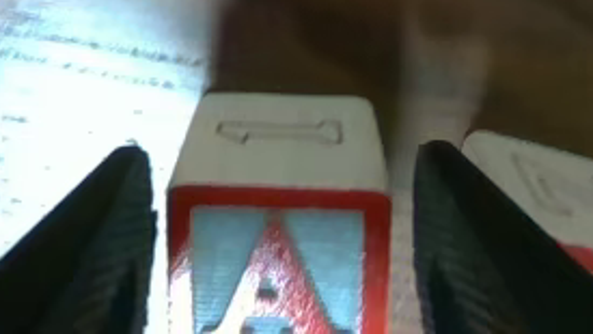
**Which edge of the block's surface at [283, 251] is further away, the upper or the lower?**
The lower edge

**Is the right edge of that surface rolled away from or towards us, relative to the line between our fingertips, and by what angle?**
2 degrees away from us

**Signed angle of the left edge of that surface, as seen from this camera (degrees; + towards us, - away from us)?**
3

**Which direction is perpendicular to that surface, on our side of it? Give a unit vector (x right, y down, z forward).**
(0.06, 0.34, -0.94)

